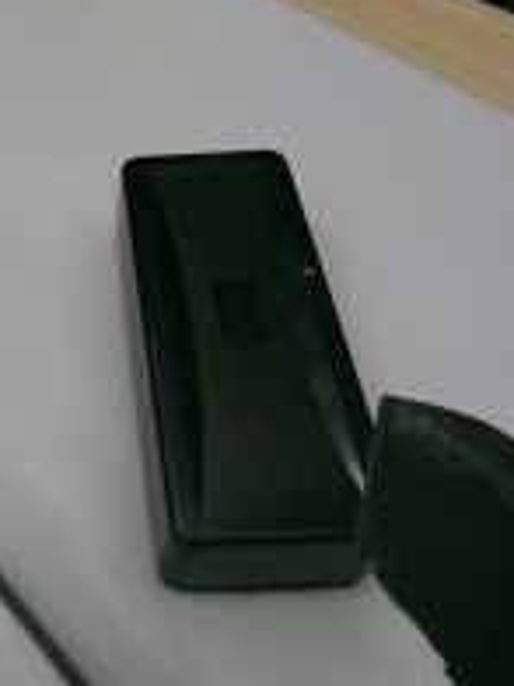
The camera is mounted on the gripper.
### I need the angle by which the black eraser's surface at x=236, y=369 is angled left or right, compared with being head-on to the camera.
11° right

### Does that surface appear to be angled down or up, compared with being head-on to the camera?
Up

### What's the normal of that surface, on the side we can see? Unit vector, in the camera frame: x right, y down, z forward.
x=0.17, y=-0.60, z=-0.78

